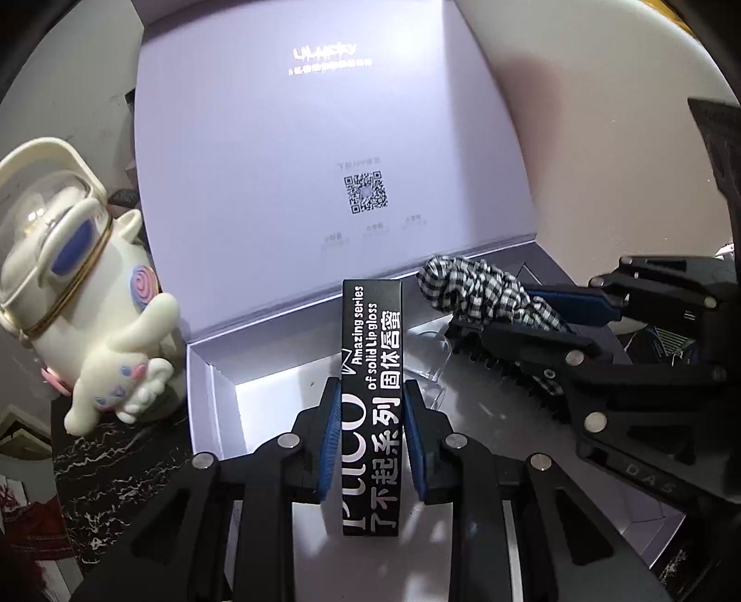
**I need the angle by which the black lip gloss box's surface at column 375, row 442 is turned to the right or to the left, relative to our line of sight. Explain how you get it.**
Normal (right, down, forward): (-0.01, -0.34, -0.94)
Result: 0 deg.

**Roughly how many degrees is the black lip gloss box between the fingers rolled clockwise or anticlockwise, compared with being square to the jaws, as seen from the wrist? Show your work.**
Ends: upper column 370, row 279; lower column 372, row 536
Axis, lower to upper (right, down, forward): (-0.01, -0.93, 0.36)
Fingers: (-0.01, -0.22, 0.97)
Result: 0 deg.

